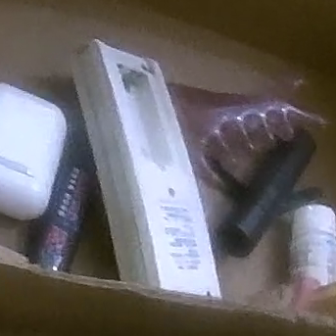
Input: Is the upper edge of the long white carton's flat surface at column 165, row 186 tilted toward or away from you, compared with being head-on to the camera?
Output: Away.
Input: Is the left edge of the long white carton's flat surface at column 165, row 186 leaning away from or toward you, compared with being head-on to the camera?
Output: Toward.
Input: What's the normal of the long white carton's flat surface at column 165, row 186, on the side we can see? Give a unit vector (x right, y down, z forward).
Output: [0.75, -0.39, -0.54]
